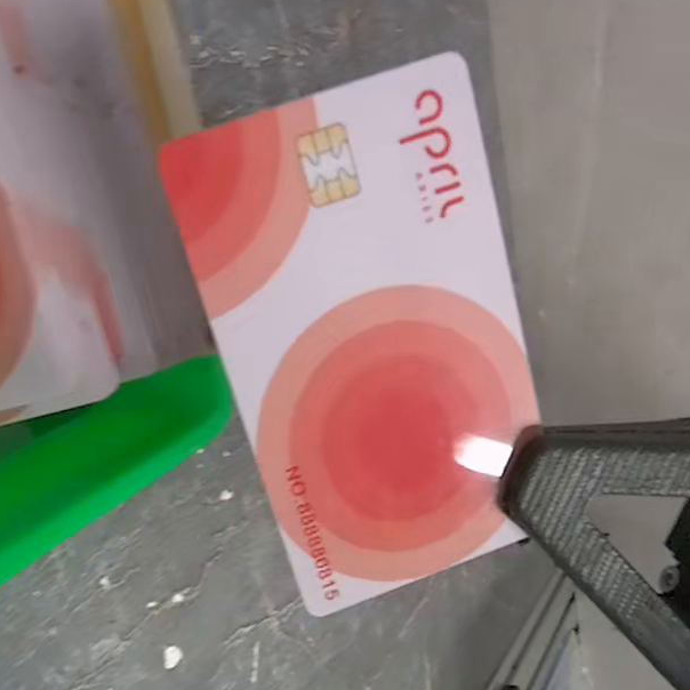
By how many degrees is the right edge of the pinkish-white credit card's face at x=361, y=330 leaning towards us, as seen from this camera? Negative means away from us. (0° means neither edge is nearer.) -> -11
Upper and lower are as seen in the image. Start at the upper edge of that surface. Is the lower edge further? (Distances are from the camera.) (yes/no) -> Yes.
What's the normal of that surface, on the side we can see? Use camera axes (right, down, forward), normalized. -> x=0.17, y=0.17, z=-0.97
